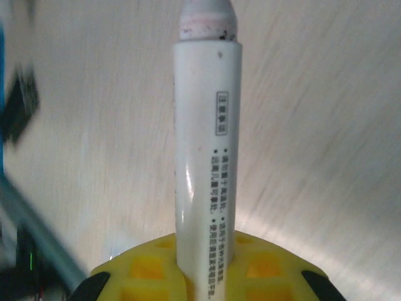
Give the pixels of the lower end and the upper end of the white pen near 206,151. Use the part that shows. 203,300 and 209,0
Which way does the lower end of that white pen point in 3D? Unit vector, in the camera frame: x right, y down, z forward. x=-0.02, y=0.98, z=0.18
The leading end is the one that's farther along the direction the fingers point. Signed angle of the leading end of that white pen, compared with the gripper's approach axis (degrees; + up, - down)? 75
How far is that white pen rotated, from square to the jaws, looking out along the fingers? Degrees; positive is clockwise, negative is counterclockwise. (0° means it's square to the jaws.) 2
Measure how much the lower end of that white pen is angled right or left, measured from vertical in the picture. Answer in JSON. {"direction": "left", "degrees": 1}
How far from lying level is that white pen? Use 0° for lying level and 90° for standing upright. 5 degrees
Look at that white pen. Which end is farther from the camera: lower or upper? lower
